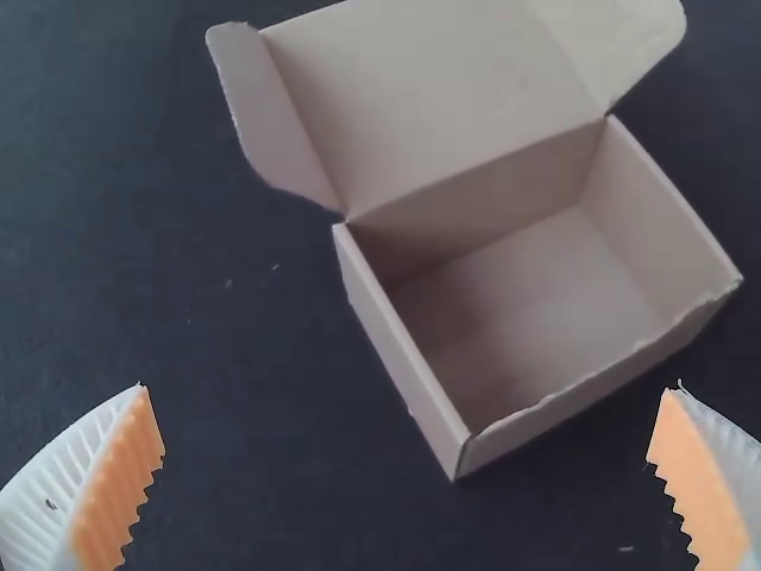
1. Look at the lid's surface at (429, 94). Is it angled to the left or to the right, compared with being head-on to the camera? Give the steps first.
Normal (right, down, forward): [0.11, -0.18, -0.98]
Result: right
